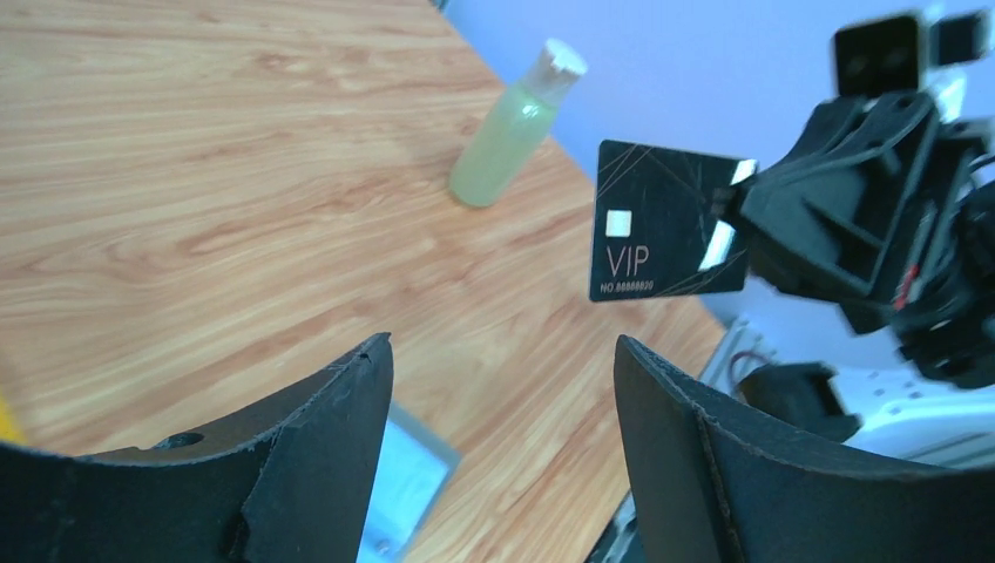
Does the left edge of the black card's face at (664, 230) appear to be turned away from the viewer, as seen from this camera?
No.
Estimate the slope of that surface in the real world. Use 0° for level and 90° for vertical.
42 degrees.
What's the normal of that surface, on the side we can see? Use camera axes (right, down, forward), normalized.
x=0.49, y=0.13, z=-0.86
